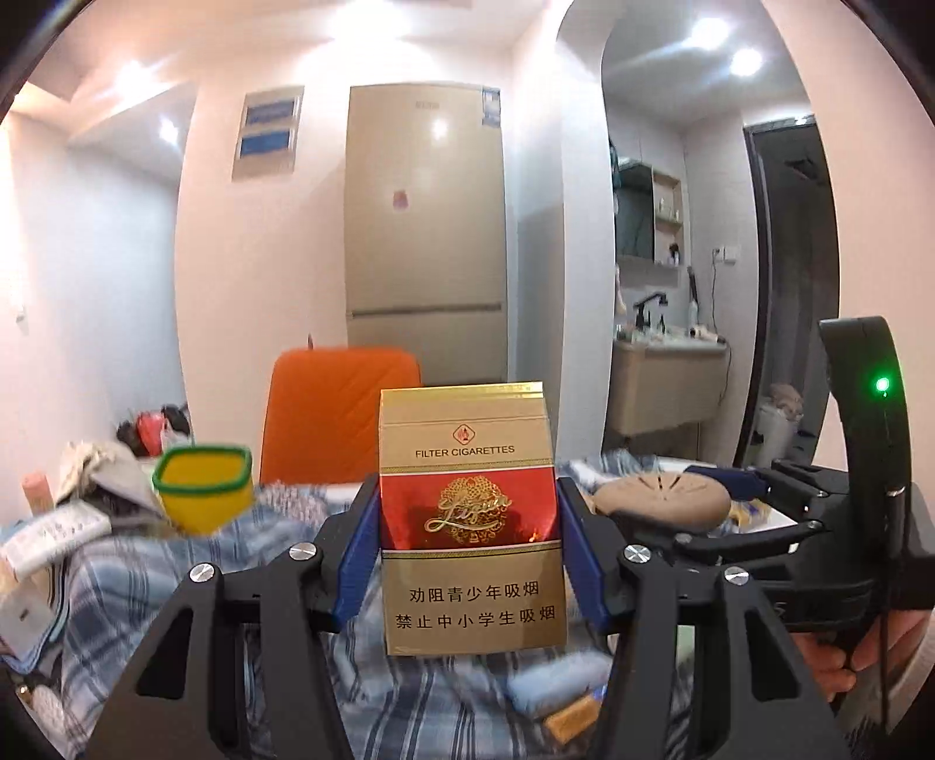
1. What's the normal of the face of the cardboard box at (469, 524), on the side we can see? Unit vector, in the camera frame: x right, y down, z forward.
x=-0.01, y=-0.41, z=-0.91
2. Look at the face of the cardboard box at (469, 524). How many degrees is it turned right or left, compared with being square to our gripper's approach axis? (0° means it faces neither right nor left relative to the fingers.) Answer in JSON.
{"direction": "left", "degrees": 2}
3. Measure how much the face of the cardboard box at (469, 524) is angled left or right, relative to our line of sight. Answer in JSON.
{"direction": "left", "degrees": 1}
